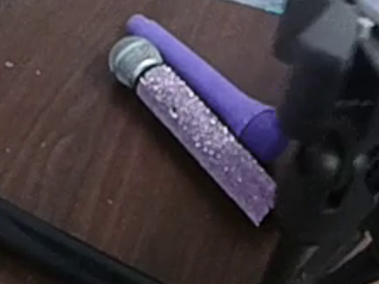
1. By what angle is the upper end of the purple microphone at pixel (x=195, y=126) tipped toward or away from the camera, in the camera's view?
Away by 30°.
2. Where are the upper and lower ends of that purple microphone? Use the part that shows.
(x=118, y=41) and (x=271, y=213)
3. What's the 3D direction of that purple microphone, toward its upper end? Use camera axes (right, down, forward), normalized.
[-0.58, -0.67, 0.46]
